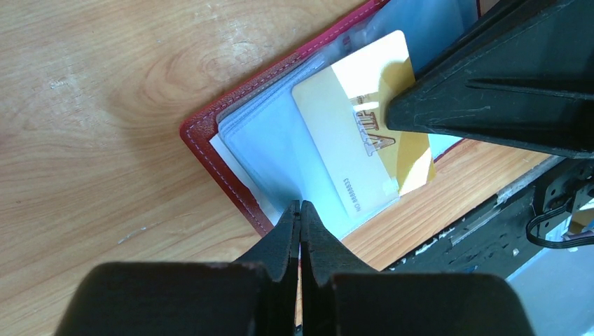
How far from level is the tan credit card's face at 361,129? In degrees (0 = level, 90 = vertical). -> 12°.
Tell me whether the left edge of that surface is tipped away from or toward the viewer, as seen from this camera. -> Toward the viewer.
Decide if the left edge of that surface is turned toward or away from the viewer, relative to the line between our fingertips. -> Toward the viewer.
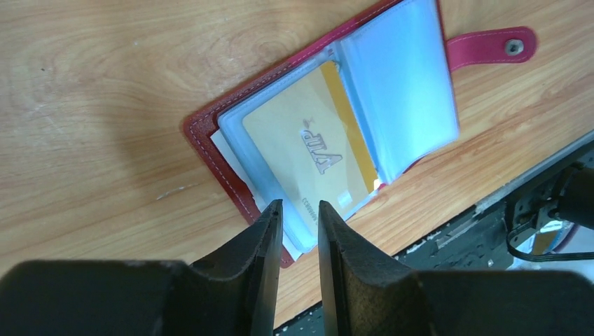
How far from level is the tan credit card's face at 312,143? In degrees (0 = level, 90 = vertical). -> 2°.
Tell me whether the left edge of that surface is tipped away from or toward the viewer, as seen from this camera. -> Toward the viewer.
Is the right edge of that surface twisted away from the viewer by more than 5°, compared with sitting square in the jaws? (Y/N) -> Y
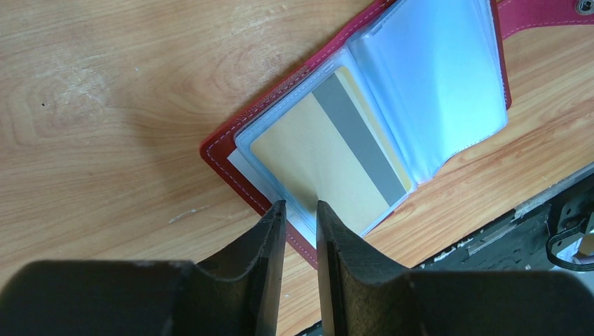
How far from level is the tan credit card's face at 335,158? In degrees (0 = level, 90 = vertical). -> 3°.
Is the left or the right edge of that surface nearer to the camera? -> The left edge.
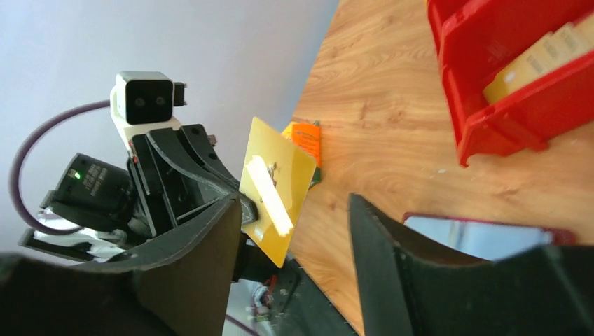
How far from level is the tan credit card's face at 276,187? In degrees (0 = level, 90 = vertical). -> 36°.
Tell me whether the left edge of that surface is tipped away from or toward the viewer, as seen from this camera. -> Away from the viewer.
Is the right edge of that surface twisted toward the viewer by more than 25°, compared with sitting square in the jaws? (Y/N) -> Y
